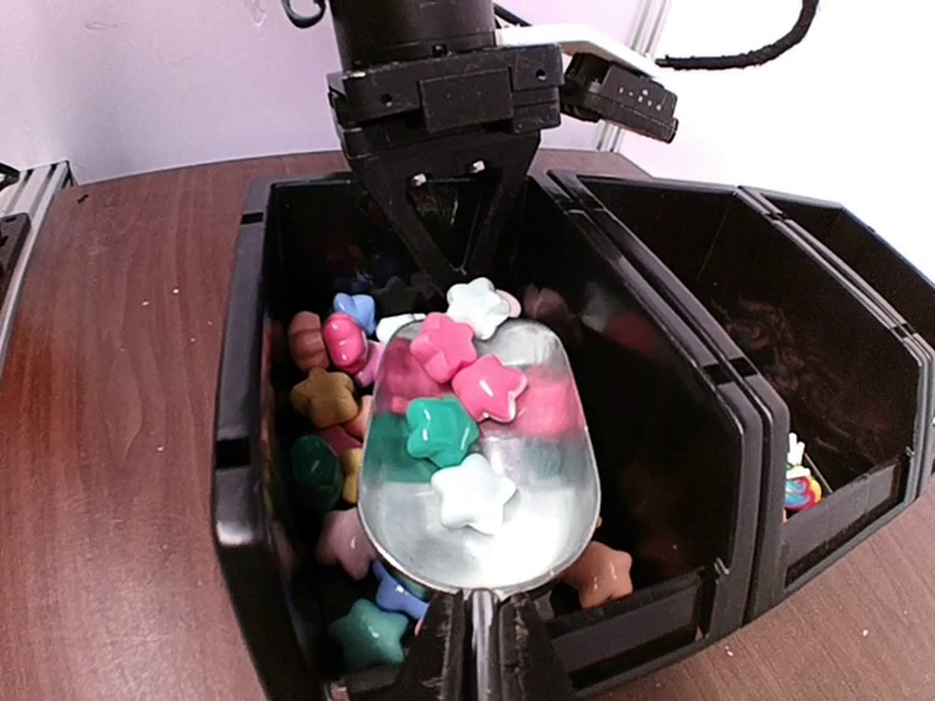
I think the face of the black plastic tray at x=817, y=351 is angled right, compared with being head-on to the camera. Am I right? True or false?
false

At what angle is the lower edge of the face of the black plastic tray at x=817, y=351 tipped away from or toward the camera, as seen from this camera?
7° away

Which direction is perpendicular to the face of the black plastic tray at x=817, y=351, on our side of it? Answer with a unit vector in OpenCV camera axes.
[-0.95, 0.10, -0.30]

